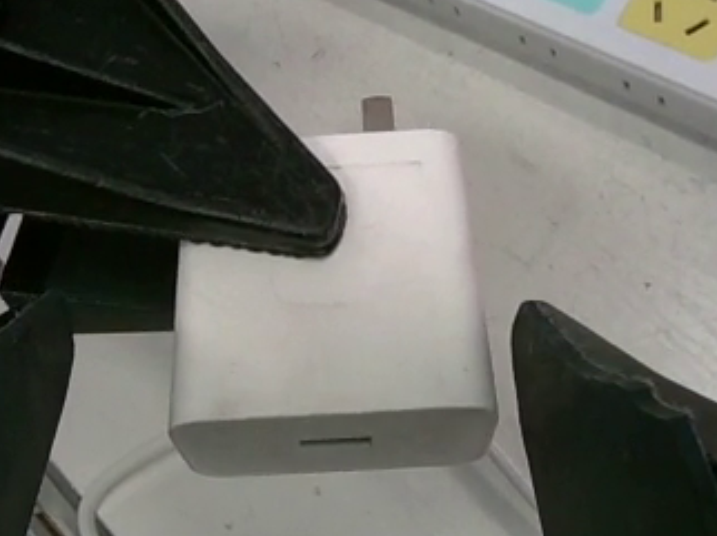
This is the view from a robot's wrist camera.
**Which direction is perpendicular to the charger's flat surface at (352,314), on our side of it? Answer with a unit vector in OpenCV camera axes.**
[-0.07, -0.42, -0.91]

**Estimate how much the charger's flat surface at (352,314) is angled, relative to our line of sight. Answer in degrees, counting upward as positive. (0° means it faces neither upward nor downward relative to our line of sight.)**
22

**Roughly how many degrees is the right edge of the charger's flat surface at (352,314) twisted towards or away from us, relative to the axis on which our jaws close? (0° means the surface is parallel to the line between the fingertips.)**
6 degrees towards

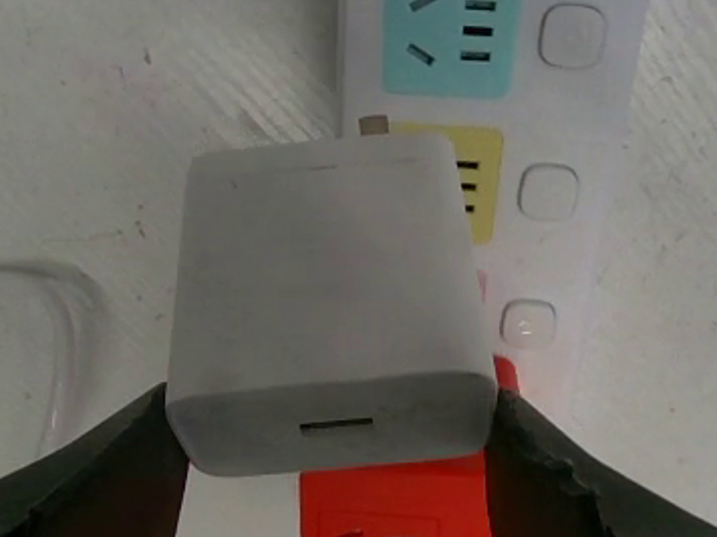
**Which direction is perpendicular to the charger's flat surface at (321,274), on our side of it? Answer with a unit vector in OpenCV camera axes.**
[-0.09, -0.61, -0.79]

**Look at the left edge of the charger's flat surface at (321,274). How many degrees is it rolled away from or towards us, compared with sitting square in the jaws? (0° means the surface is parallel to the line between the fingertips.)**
5 degrees away

